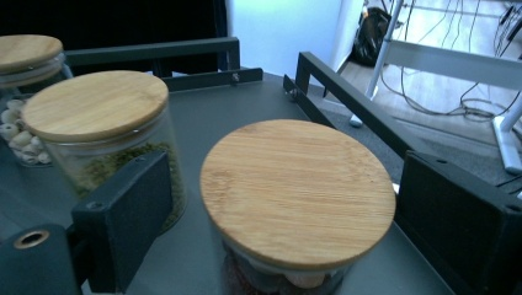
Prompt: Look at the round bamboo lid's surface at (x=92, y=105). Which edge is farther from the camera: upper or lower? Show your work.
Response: Normal (right, down, forward): (0.05, -0.77, -0.64)
Result: Upper.

